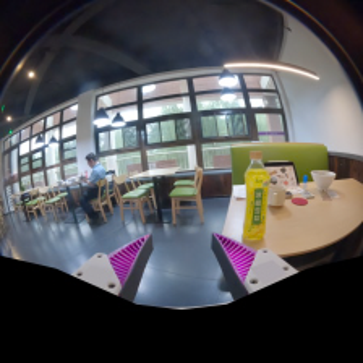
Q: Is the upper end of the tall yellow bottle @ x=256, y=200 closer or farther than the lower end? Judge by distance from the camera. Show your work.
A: Ends: upper x=256, y=159; lower x=252, y=241
Axis, lower to upper (right, down, forward): x=-0.09, y=-0.98, z=-0.16
Result: closer
